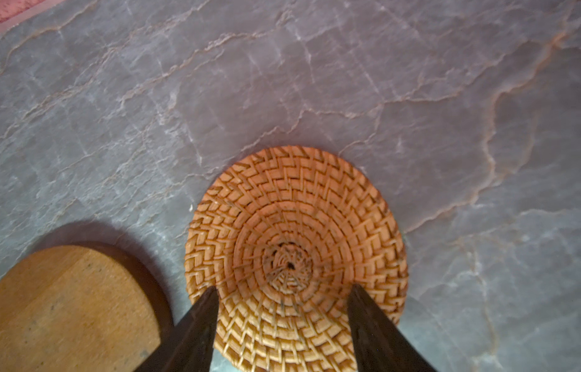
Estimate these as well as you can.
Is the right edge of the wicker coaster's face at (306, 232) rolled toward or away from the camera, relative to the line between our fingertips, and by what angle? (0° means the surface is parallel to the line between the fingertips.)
7 degrees toward
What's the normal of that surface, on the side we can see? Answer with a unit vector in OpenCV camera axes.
x=-0.07, y=-0.03, z=-1.00
